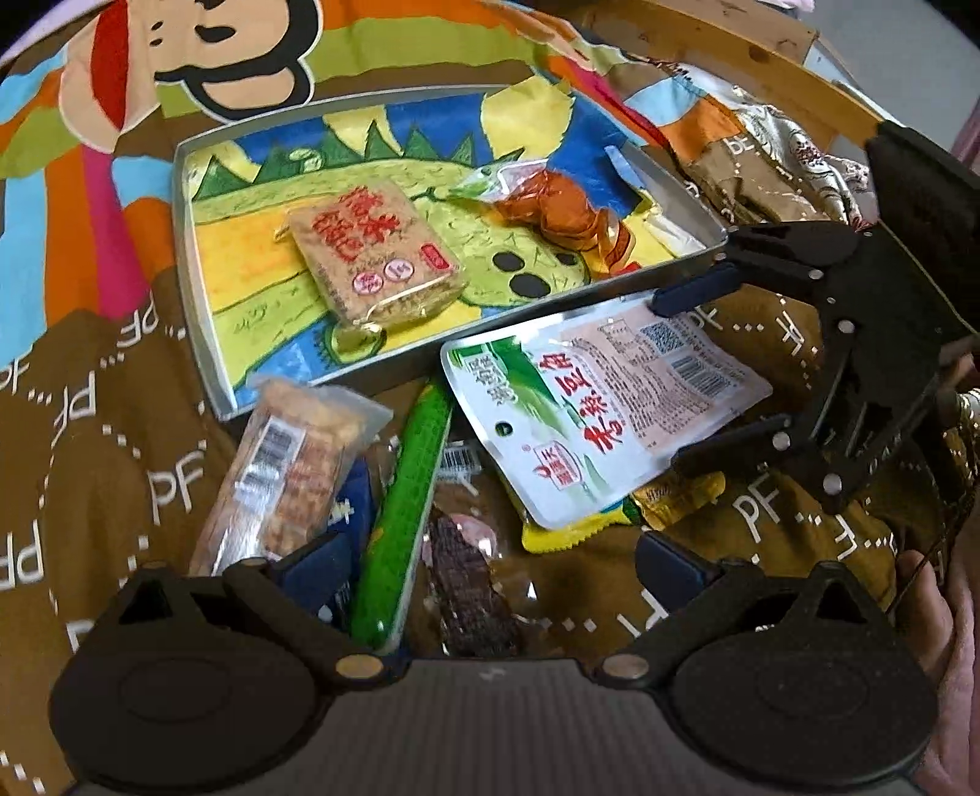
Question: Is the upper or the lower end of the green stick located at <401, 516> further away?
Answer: Upper

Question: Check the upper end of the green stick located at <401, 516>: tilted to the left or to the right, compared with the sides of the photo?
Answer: Right

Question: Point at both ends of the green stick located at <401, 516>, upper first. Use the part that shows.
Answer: <437, 381> and <369, 651>

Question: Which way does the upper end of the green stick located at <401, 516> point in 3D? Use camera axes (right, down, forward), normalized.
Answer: (0.09, -0.63, 0.77)

